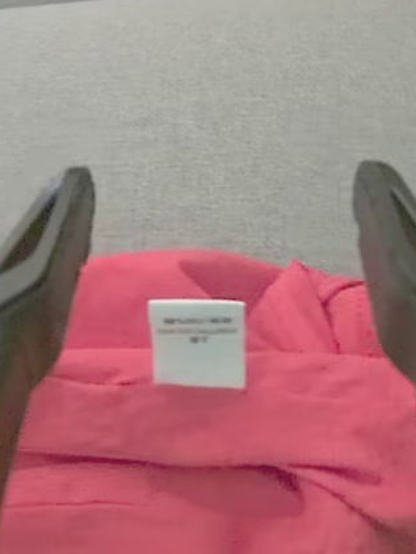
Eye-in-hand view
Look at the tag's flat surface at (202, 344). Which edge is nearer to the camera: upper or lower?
upper

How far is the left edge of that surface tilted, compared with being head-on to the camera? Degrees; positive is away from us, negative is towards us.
10

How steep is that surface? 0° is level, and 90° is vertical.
75°

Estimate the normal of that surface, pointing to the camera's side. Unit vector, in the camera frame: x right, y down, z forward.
x=-0.12, y=0.61, z=-0.79

